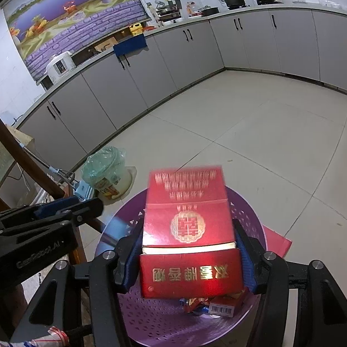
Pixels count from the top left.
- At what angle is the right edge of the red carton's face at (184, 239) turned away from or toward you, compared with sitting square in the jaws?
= toward by 1 degree
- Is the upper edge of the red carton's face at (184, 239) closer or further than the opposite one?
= further
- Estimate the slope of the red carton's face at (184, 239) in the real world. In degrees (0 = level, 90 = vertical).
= 19 degrees
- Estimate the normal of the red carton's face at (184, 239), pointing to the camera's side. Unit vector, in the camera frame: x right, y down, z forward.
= x=-0.08, y=-0.62, z=-0.78
